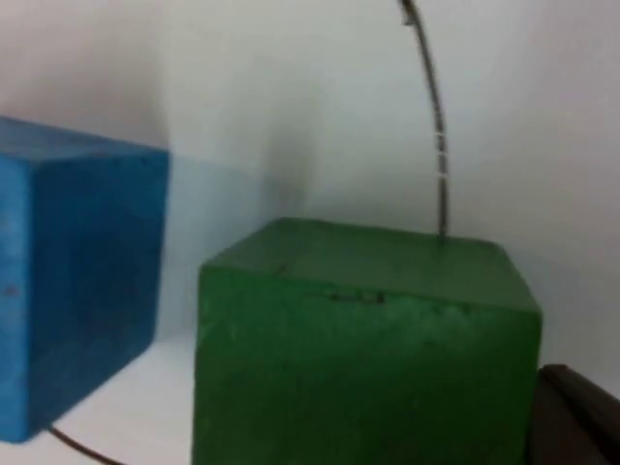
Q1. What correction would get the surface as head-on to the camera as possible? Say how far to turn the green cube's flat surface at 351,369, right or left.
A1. turn it right by 8 degrees

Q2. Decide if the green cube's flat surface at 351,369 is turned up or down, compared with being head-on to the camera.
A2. down

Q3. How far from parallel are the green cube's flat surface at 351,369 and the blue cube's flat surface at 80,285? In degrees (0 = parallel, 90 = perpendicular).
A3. 88 degrees

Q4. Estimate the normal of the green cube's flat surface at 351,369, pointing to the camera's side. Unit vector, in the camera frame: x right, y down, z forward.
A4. [-0.20, 0.11, -0.97]

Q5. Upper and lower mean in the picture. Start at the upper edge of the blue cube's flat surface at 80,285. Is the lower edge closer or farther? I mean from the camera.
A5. farther

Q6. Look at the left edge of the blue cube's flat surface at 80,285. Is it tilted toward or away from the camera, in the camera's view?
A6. toward the camera

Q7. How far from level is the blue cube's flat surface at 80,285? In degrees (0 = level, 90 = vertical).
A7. 88 degrees

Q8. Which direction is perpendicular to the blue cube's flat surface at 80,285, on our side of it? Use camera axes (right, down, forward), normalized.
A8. [0.96, 0.16, -0.22]

